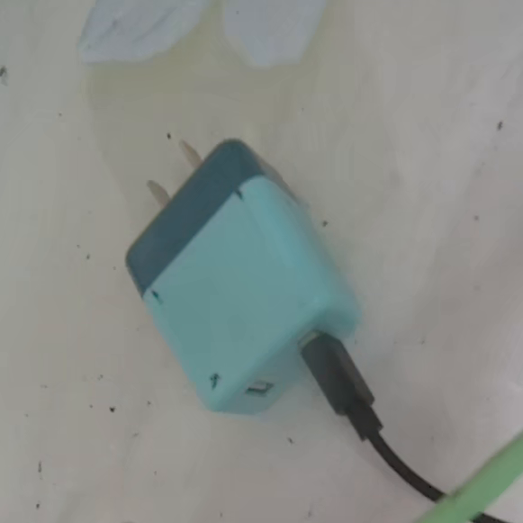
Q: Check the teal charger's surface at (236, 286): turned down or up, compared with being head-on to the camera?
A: up
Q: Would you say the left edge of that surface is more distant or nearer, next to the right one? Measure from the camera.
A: more distant
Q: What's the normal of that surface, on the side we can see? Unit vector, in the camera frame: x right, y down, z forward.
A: x=-0.47, y=-0.22, z=-0.86
